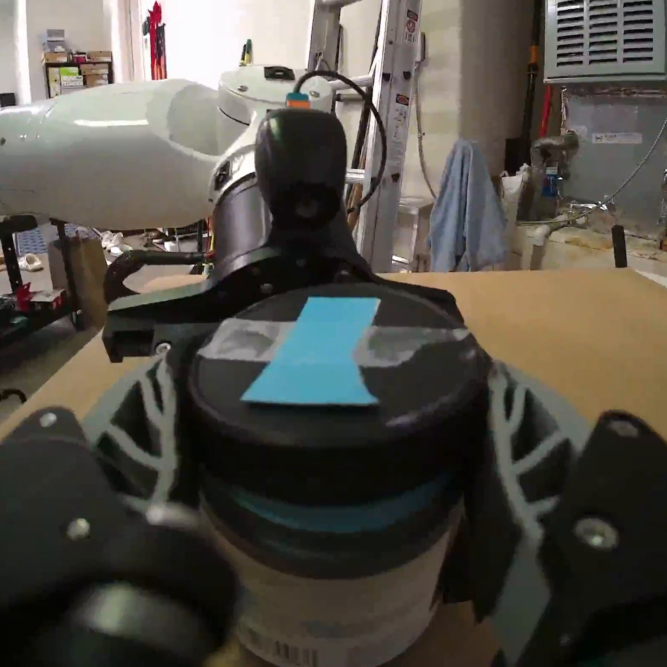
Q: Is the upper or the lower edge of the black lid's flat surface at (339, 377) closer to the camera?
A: the lower edge
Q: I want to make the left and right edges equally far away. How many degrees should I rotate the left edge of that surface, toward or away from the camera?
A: turn it 2° toward the camera
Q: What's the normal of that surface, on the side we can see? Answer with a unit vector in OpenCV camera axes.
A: x=-0.03, y=-0.84, z=-0.54
